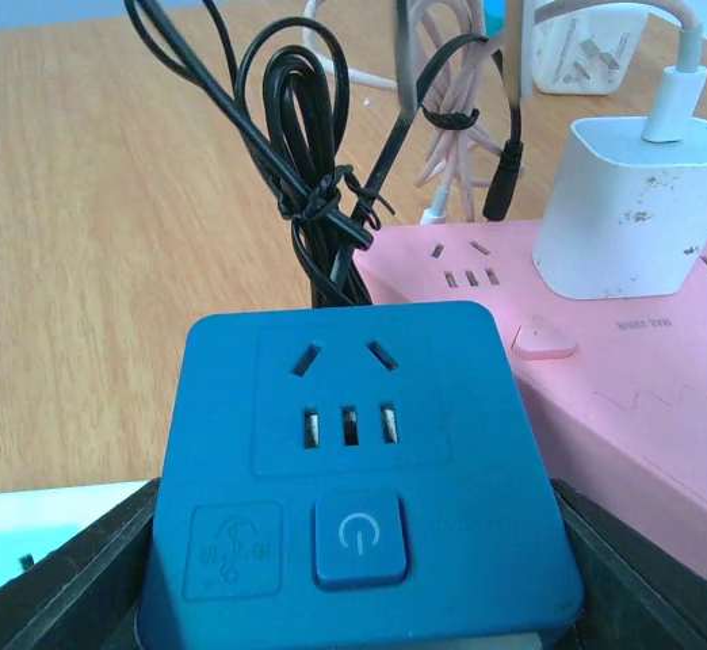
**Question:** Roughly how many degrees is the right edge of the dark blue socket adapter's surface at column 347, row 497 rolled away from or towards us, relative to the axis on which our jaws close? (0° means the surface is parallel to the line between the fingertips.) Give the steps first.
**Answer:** Normal (right, down, forward): x=0.01, y=-0.66, z=-0.76
Line between the fingertips: x=1.00, y=0.00, z=-0.01
Result: Away by 1°

